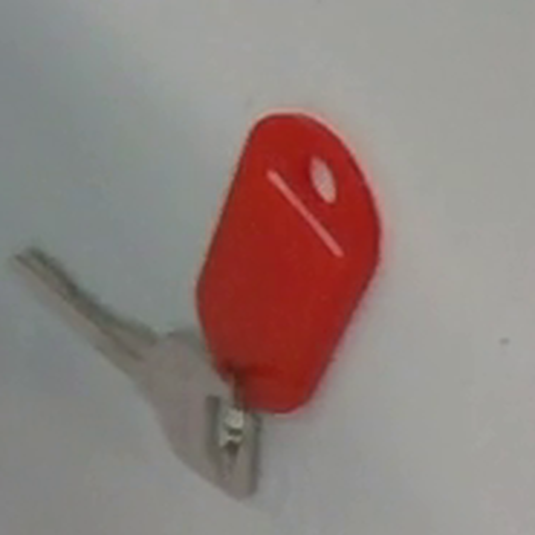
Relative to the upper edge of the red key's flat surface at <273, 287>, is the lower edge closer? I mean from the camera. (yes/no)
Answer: no
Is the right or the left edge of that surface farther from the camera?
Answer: left
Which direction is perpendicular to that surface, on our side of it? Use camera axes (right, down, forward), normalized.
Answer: (-0.77, 0.28, -0.57)
